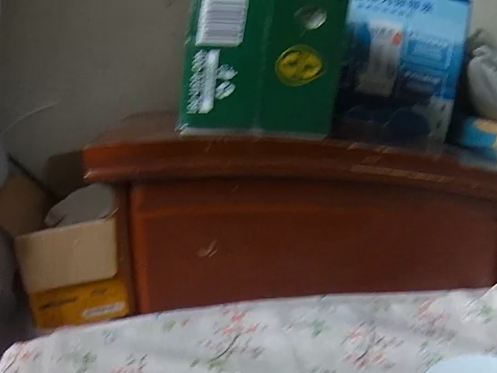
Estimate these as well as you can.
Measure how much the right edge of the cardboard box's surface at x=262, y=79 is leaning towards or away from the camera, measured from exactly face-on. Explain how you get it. Normal (right, down, forward): [0.10, 0.23, -0.97]
Result: Away from the camera by 7 degrees.
